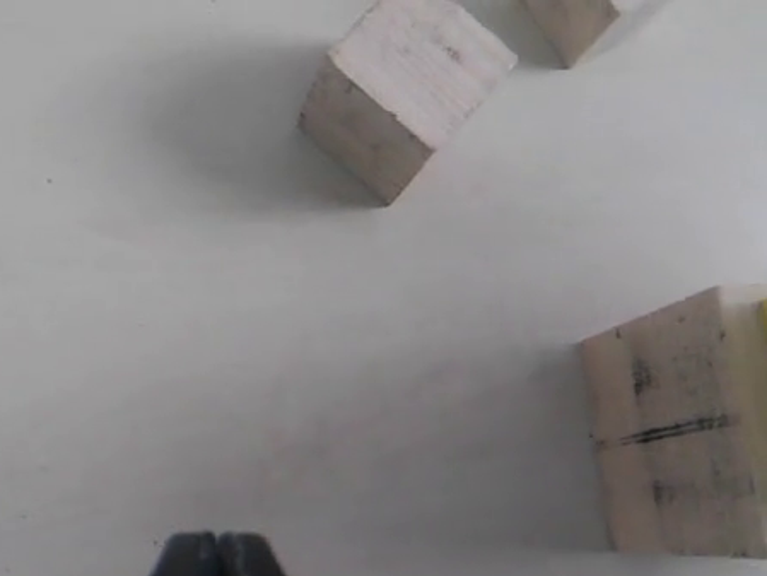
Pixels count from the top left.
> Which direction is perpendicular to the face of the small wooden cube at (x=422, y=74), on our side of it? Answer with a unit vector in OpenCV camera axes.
(0.30, -0.27, -0.91)
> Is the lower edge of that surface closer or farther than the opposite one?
closer
